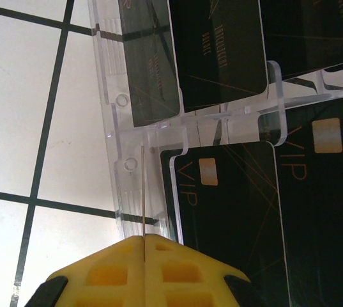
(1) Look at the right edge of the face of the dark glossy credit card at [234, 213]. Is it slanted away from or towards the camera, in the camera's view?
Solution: towards
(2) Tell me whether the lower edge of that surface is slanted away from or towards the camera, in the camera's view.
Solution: away
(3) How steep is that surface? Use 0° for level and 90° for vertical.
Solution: 60°
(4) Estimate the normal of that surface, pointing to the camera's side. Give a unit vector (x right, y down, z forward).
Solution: (-0.72, 0.12, -0.68)
